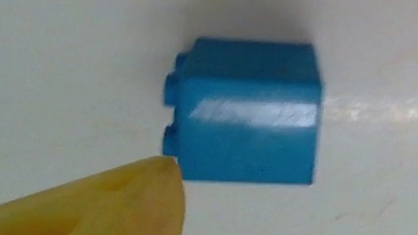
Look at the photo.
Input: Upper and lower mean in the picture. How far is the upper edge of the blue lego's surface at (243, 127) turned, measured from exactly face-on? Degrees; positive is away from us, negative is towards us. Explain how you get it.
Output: Normal (right, down, forward): [-0.09, 0.45, -0.89]
Result: -28
